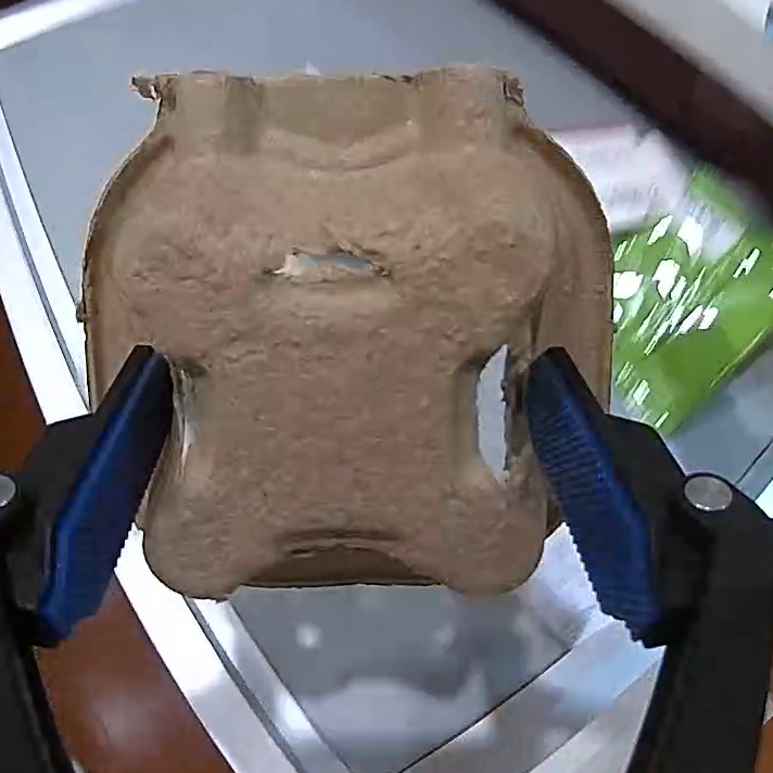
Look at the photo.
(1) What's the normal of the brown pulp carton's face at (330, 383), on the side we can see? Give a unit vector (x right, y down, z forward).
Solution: (0.00, 0.09, -1.00)
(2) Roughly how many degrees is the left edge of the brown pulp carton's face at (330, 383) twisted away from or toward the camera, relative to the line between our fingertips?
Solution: Away by 4 degrees.
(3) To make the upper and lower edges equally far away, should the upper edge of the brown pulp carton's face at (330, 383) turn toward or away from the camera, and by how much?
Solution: Turn it away from the camera by 5 degrees.
